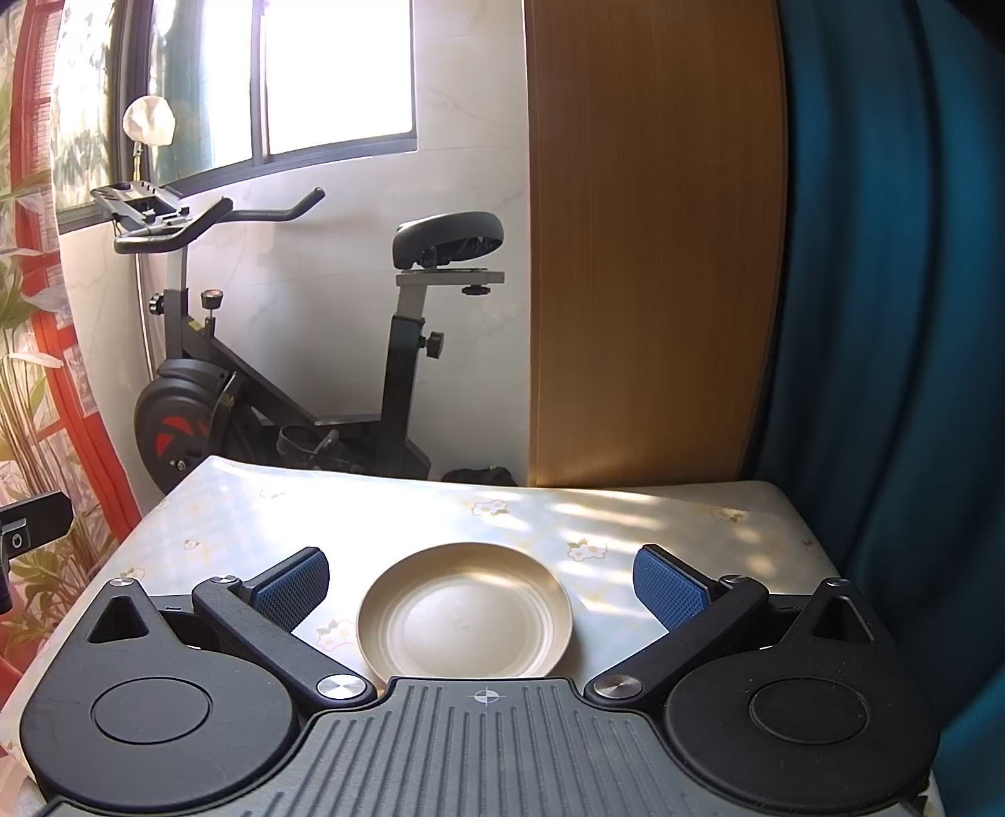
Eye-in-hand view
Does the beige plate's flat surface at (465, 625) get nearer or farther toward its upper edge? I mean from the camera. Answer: Farther.
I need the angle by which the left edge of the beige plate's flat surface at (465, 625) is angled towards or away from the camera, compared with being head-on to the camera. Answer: Away from the camera by 5°.
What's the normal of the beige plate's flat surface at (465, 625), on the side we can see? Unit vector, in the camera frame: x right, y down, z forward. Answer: [-0.02, -0.89, -0.45]
